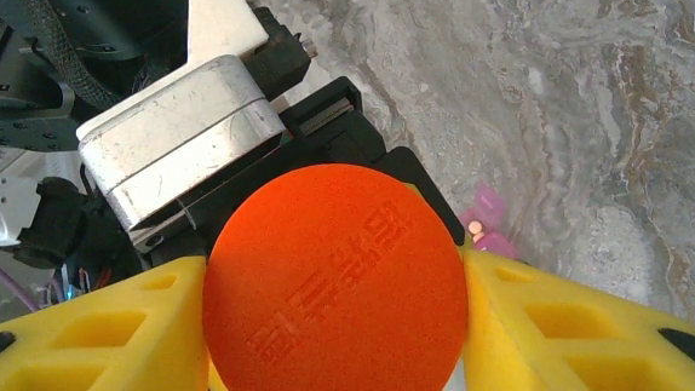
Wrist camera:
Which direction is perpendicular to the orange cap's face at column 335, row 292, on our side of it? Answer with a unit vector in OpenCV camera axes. x=0.03, y=-0.14, z=-0.99
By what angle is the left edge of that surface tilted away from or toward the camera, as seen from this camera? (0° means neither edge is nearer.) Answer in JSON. {"direction": "toward", "degrees": 1}
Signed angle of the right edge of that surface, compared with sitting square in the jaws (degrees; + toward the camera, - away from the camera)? -1
